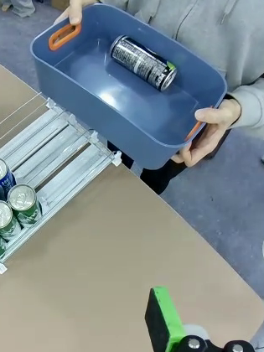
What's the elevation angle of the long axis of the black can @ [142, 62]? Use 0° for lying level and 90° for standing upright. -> 2°
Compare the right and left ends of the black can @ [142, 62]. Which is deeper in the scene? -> the left end
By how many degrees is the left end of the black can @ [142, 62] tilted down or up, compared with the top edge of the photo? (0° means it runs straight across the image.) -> up by 34°
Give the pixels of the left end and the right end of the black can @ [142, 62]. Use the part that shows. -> [113, 43] and [171, 82]
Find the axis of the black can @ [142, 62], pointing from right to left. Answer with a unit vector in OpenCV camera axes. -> (-0.77, -0.64, 0.07)
